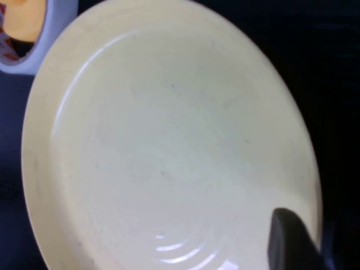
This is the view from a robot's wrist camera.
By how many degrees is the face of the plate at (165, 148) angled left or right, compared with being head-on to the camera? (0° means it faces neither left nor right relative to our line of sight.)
left by 35°
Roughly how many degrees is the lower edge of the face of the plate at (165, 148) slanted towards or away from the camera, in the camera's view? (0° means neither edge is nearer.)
away by 7°
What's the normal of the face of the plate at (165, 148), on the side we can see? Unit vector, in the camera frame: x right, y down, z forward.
[-0.54, 0.07, -0.84]
